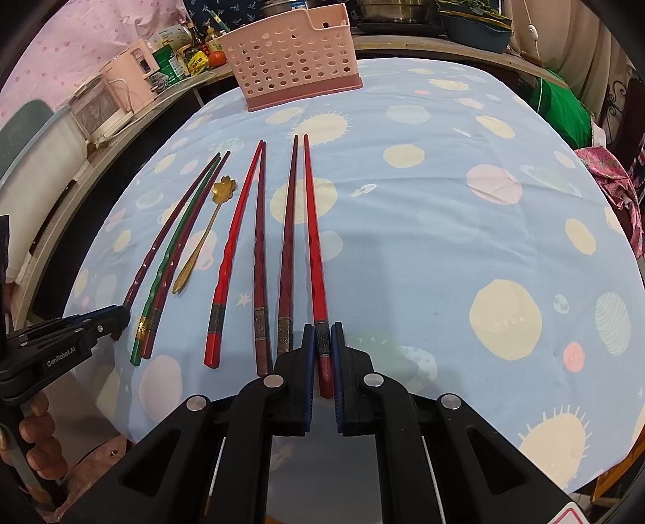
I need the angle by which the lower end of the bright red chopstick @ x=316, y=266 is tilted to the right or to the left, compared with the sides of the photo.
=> 5° to the right.
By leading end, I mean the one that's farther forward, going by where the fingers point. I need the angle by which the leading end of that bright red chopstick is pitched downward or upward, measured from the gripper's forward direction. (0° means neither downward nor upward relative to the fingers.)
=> 43° upward.
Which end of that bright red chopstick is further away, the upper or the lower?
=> The upper end.
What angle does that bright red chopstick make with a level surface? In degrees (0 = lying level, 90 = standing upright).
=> 1°.
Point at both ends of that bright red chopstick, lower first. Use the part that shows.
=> x=328, y=398 and x=305, y=134
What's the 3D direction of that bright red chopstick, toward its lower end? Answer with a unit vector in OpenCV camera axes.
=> x=0.09, y=0.82, z=-0.57
